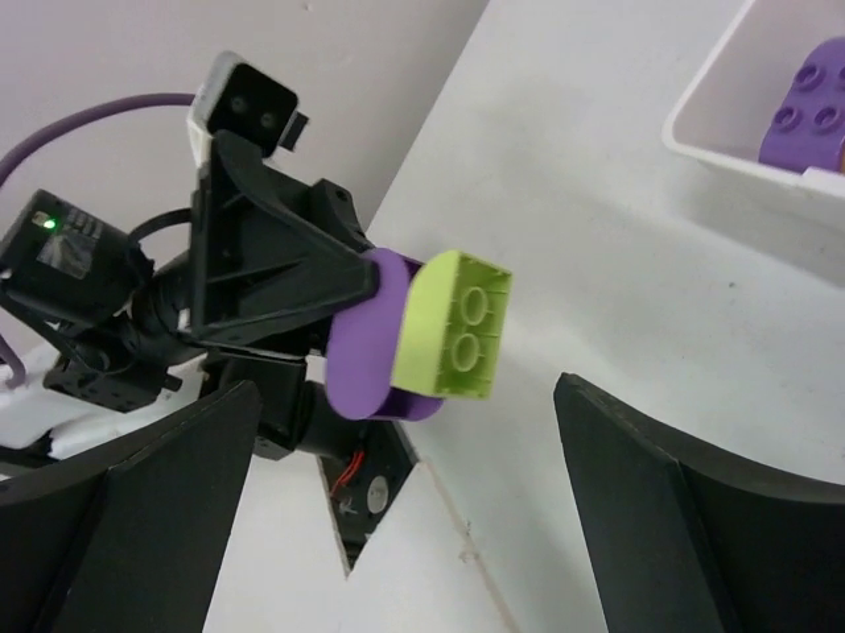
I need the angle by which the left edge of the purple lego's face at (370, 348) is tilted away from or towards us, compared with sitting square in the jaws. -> Away by 43°.
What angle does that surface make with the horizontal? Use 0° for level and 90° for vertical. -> 18°.
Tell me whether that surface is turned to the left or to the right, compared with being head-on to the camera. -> Left.
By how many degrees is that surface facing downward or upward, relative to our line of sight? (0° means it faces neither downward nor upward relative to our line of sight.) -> Up by 10°.
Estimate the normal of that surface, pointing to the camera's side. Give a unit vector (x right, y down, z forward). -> [-0.69, -0.16, -0.71]
